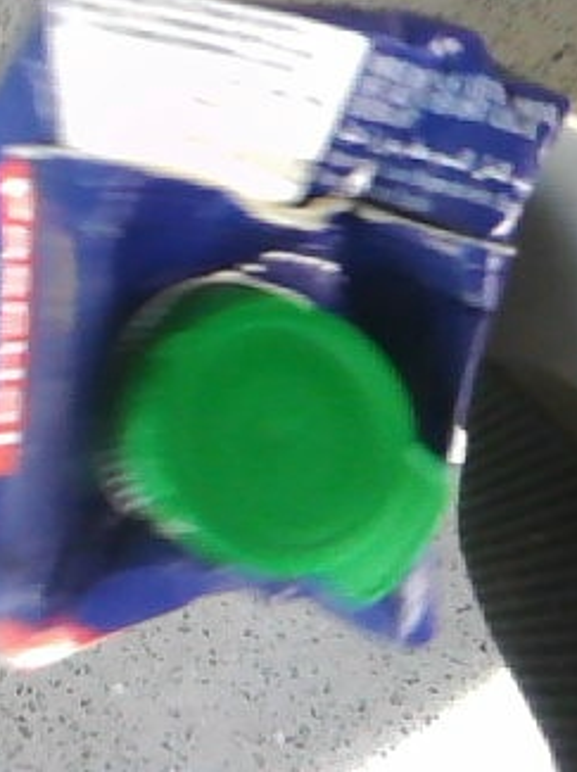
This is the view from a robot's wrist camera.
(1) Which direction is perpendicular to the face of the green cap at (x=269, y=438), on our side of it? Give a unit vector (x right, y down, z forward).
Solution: x=0.18, y=-0.06, z=-0.98
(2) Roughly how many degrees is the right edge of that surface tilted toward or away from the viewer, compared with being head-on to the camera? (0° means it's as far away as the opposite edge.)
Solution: away by 9 degrees
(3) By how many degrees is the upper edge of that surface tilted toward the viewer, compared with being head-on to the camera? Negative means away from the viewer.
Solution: -1
